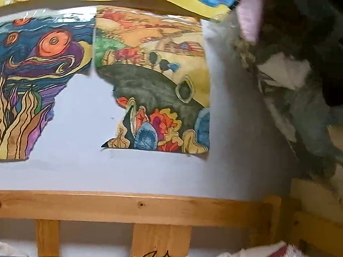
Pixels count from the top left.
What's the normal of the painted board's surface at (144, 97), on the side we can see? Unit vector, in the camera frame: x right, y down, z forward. x=0.26, y=-0.13, z=-0.96
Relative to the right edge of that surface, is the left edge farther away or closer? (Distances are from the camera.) closer
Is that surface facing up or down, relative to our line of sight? up
